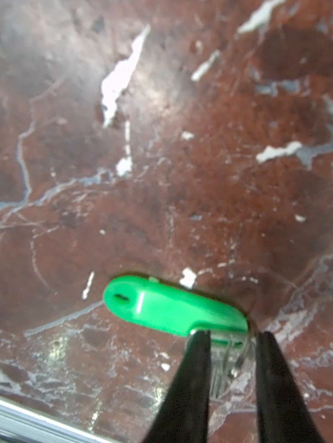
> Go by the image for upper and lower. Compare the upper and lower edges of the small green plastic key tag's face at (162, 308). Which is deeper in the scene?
Lower.
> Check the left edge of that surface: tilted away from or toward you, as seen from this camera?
Away.
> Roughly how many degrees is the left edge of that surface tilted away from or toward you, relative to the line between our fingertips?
Away by 8 deg.
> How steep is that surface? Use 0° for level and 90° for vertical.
9 deg.
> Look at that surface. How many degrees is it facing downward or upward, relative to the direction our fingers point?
Up by 3 deg.
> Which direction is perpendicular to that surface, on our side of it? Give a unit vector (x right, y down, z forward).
x=-0.30, y=0.54, z=-0.79
